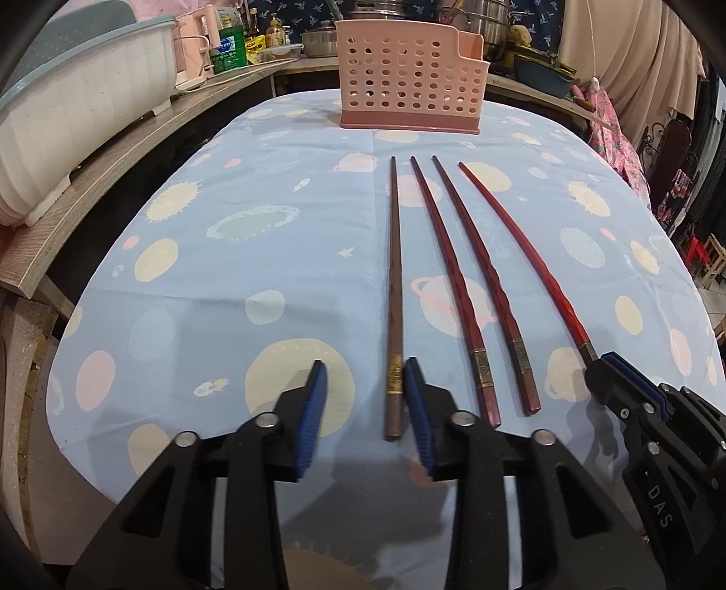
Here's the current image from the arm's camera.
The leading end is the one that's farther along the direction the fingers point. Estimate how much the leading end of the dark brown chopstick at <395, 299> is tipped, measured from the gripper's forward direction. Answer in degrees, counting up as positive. 38
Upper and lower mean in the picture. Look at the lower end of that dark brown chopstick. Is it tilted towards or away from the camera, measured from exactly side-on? towards
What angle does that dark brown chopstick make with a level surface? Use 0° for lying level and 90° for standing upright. 1 degree
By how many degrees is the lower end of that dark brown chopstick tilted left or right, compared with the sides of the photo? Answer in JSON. {"direction": "none", "degrees": 0}
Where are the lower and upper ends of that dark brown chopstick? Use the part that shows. <392, 440> and <392, 157>
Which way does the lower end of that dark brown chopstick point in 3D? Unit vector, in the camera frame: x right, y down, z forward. [-0.07, 0.81, -0.59]
